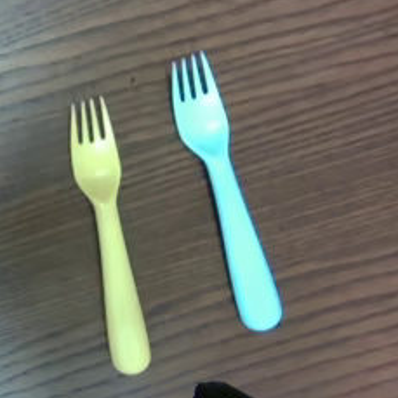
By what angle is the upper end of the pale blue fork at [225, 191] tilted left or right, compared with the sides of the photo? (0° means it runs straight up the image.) 18 degrees left
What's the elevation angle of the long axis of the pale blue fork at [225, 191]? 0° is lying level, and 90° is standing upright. 1 degree
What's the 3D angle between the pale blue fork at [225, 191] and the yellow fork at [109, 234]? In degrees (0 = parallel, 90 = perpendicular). 8 degrees
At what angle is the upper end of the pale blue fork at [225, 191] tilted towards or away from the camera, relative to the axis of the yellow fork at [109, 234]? 3 degrees towards the camera
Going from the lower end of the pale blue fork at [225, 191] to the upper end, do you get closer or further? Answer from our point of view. closer
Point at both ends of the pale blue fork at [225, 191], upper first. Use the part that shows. [183, 59] and [269, 330]
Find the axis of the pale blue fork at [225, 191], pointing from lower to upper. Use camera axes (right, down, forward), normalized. (-0.27, -0.93, -0.23)
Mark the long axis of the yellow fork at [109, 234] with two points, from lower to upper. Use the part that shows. [135, 374] and [83, 101]
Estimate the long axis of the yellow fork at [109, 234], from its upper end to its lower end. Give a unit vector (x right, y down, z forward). (0.15, 0.97, 0.17)
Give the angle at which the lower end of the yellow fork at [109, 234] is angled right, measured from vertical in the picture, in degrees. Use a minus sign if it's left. 11
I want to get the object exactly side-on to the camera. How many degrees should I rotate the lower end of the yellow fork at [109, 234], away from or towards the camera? turn it 13 degrees towards the camera
